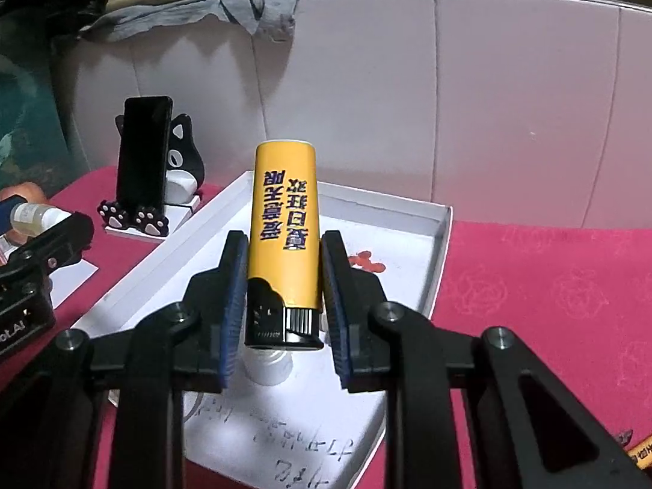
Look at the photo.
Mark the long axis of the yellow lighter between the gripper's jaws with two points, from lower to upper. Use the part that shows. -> x=285, y=351 and x=284, y=140
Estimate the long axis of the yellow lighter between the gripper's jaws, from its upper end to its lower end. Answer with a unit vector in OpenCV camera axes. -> (0.06, 0.93, -0.37)
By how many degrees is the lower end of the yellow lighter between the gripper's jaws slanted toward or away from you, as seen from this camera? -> Toward me by 24°
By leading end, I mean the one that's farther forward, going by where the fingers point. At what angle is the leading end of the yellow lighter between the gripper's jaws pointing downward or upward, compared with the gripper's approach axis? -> Upward by 37°
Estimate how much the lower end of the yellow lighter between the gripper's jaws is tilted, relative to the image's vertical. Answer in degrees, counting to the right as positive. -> 0
